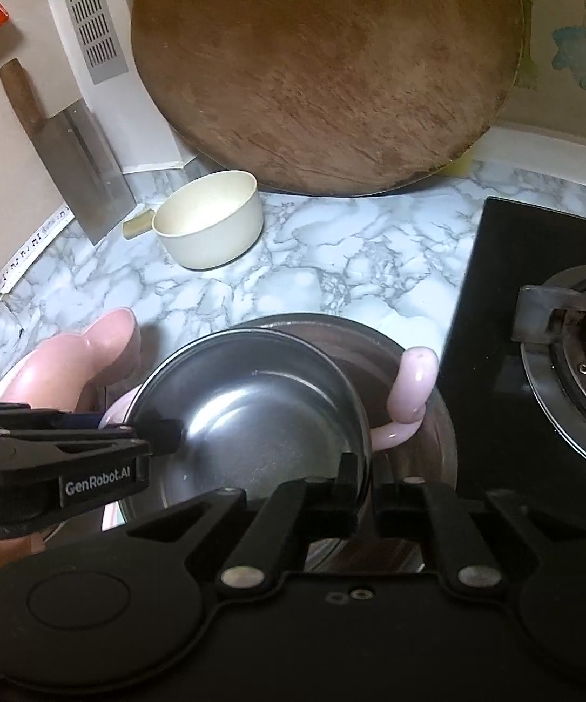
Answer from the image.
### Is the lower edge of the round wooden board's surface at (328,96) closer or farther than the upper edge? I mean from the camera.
farther

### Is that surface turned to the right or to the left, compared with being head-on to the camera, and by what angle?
to the left by 19°

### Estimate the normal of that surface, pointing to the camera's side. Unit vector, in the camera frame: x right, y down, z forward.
x=-0.32, y=0.83, z=-0.46

